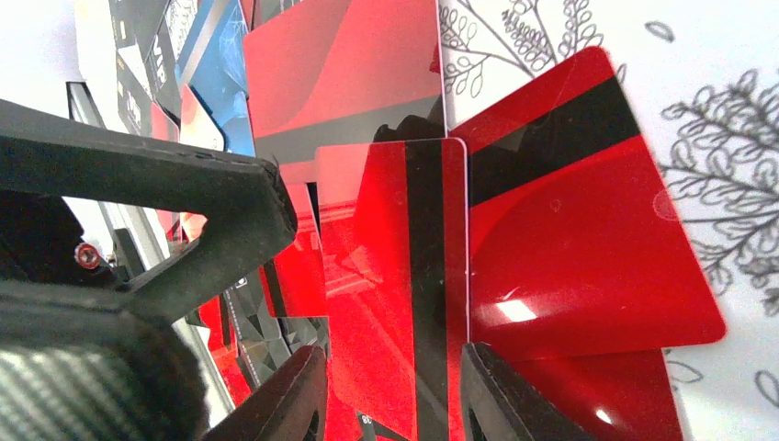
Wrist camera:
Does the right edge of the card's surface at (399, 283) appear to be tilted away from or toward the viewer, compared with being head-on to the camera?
Toward.
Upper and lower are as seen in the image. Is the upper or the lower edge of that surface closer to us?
Upper.
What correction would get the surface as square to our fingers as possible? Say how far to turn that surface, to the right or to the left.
Turn it right by 40°.
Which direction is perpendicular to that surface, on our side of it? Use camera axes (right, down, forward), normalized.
(-0.66, 0.16, -0.73)
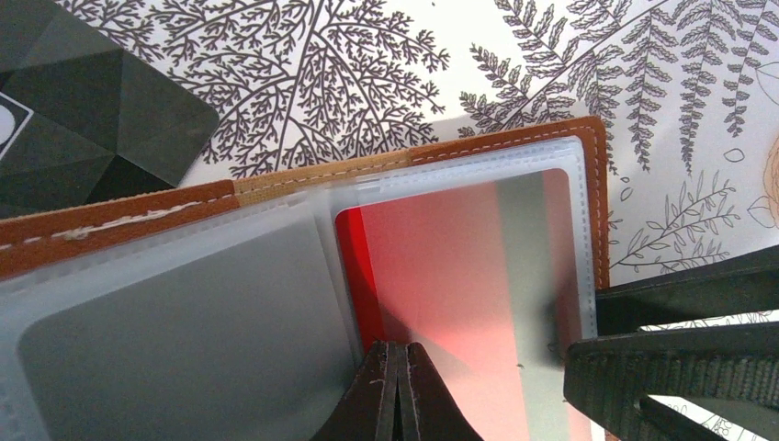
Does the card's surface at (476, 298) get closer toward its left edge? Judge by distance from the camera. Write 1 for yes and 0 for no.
1
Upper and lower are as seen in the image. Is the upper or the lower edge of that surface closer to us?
Upper.
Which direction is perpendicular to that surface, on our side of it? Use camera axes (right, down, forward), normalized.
(0.10, 0.21, -0.97)
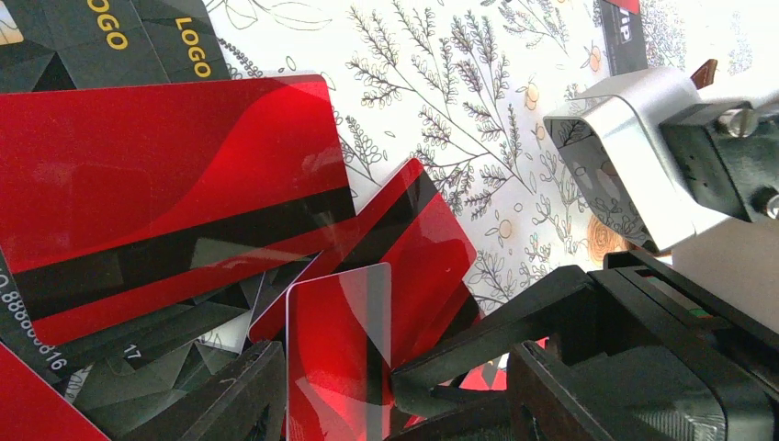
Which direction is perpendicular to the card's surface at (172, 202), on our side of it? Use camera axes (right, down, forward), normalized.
(0.60, 0.02, -0.80)
